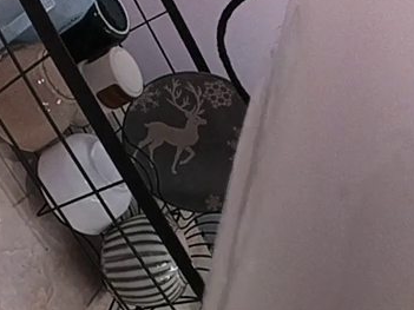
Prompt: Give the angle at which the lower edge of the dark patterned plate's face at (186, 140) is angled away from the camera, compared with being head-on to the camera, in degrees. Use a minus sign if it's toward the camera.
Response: 19

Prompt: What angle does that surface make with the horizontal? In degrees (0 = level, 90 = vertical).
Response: 87 degrees

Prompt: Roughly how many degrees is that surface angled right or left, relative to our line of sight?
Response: Left by 12 degrees

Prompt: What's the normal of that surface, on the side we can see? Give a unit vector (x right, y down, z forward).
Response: x=-0.16, y=0.35, z=-0.92

